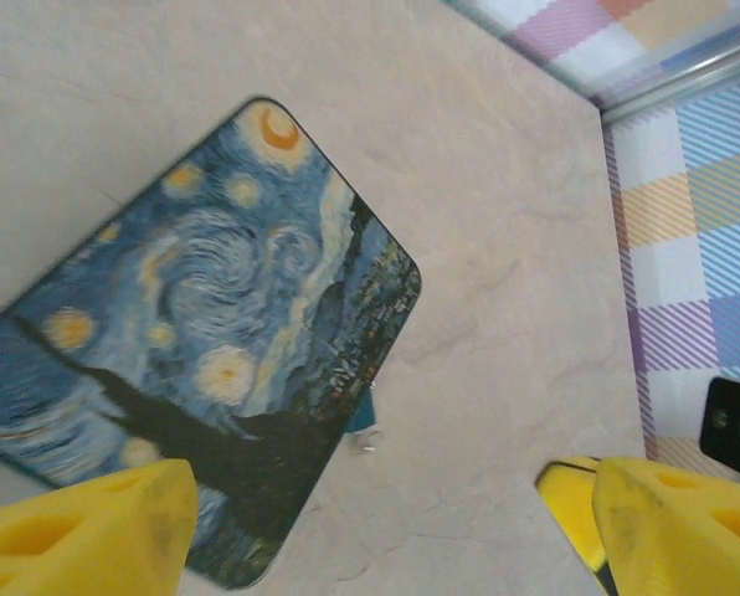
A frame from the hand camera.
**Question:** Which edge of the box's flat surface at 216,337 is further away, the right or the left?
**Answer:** the right edge

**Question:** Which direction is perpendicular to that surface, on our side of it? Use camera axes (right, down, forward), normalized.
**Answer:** (0.64, -0.16, -0.76)

